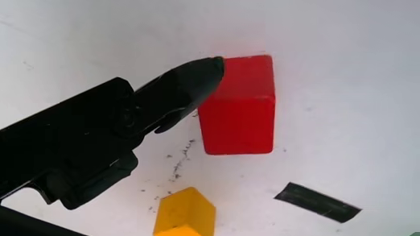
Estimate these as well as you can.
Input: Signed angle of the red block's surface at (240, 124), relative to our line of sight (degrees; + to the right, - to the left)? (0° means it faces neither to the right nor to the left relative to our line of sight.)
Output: -2
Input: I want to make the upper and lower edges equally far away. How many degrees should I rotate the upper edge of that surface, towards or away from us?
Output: turn it 37° away from us
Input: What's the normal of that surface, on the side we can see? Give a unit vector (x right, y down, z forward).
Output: (-0.09, 0.59, -0.80)
